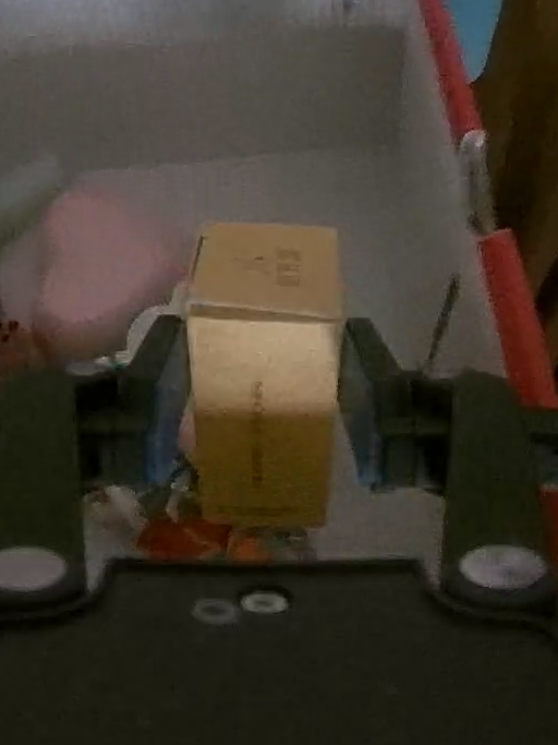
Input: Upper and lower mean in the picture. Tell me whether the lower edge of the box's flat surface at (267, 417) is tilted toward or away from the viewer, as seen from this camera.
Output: Away
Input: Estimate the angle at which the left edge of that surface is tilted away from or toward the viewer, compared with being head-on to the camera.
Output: Away by 3 deg
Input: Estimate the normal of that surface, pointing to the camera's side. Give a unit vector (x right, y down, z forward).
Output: (-0.02, 0.65, -0.76)
